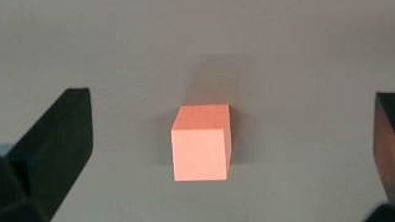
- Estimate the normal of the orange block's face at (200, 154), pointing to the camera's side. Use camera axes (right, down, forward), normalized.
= (-0.13, 0.46, -0.88)
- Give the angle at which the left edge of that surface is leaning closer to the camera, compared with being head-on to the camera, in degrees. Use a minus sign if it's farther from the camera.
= -8
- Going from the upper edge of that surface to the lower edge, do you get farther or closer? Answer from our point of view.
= Farther
